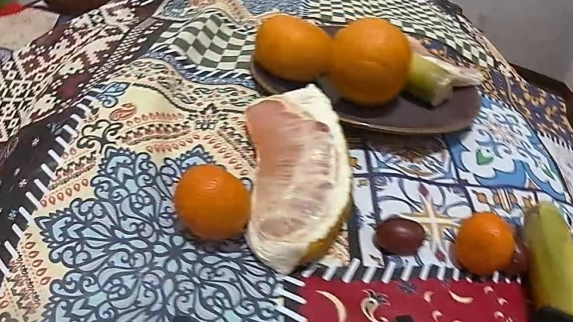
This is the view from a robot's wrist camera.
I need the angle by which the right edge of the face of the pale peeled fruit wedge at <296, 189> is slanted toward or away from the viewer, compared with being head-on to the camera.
toward the viewer by 12 degrees
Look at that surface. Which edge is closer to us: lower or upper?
the lower edge
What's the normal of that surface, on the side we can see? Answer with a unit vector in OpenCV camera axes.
(-0.19, -0.63, -0.75)
